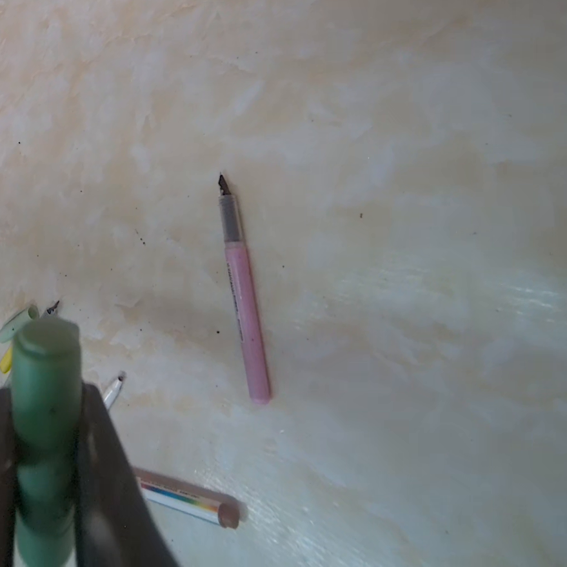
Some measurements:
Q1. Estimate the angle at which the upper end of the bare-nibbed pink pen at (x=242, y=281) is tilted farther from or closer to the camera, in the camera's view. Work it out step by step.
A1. Ends: upper (x=224, y=174); lower (x=262, y=403)
Axis, lower to upper (right, down, forward): x=-0.13, y=-0.99, z=0.02
Result: farther by 2 degrees

